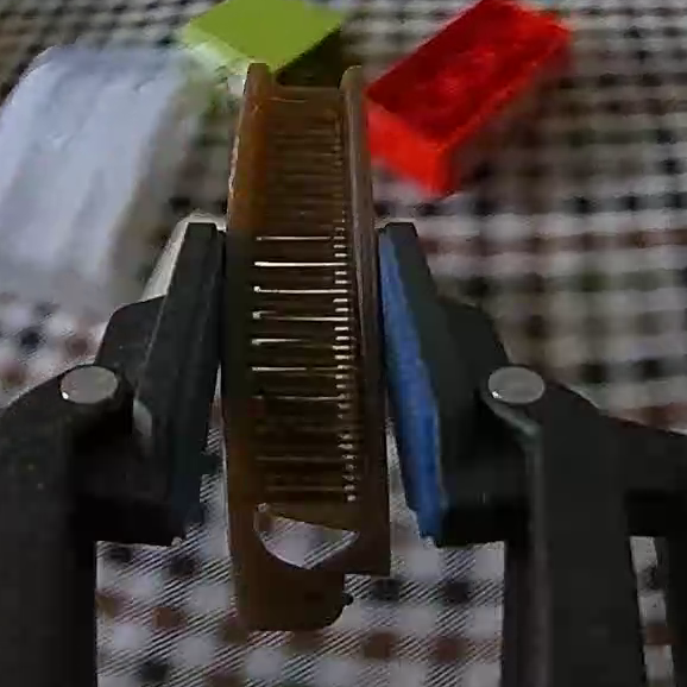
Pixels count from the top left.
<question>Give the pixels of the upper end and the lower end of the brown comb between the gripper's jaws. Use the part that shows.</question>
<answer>(305, 66) and (301, 630)</answer>
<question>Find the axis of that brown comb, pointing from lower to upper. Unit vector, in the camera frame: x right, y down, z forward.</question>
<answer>x=-0.02, y=-0.94, z=0.33</answer>
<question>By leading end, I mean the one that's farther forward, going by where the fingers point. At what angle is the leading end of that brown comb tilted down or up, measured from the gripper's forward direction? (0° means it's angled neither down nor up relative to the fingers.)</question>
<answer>Up by 33°.</answer>
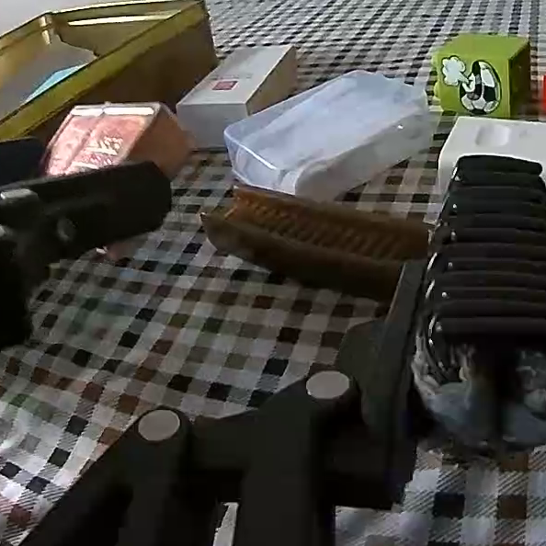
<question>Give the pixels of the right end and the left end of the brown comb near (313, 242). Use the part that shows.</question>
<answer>(425, 267) and (202, 213)</answer>
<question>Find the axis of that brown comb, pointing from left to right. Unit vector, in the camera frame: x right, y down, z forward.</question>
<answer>x=0.79, y=0.22, z=-0.57</answer>
